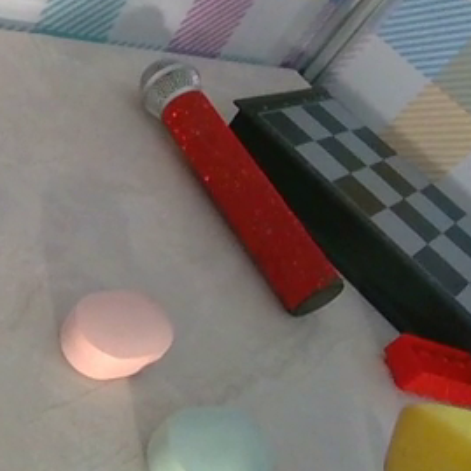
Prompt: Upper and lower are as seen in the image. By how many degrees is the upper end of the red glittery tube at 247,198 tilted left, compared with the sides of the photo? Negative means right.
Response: 34

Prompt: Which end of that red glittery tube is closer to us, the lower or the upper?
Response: lower

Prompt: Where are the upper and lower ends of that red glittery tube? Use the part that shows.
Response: 176,95 and 321,306

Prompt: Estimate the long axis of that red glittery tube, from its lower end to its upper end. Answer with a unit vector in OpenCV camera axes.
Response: (-0.49, -0.79, 0.38)

